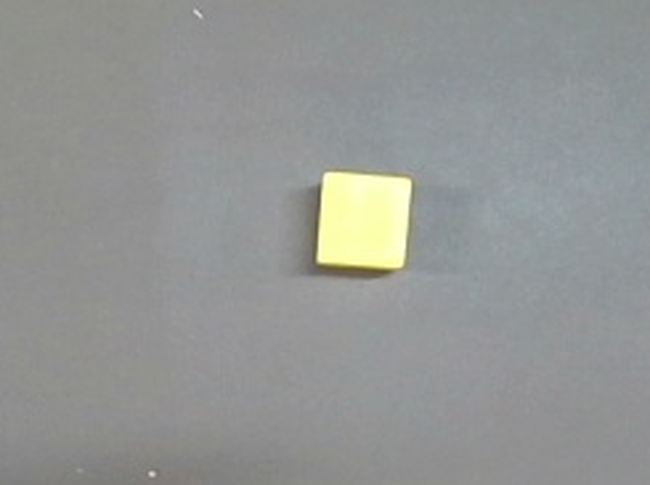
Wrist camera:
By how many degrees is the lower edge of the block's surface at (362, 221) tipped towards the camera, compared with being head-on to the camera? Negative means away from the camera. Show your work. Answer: Normal (right, down, forward): [-0.05, -0.08, -1.00]
Result: 6
